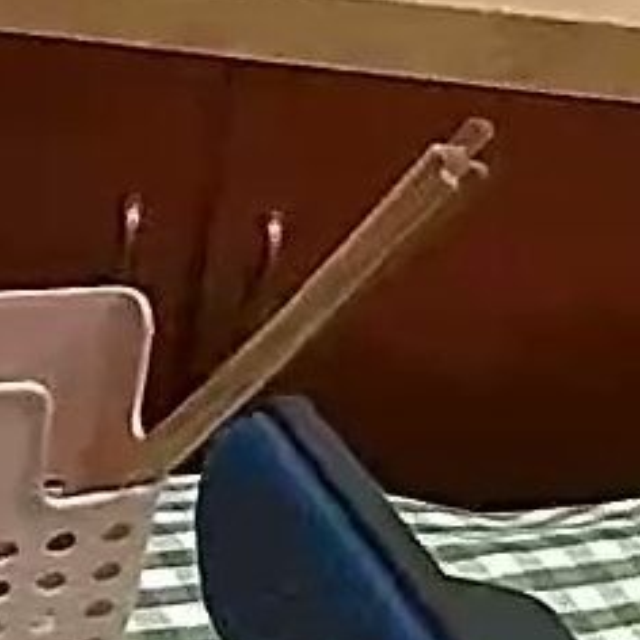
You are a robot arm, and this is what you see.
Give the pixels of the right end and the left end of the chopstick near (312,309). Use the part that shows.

(492,127) and (123,482)

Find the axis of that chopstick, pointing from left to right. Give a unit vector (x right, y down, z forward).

[0.68, -0.62, -0.40]

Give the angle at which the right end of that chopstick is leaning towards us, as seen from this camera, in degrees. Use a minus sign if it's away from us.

24

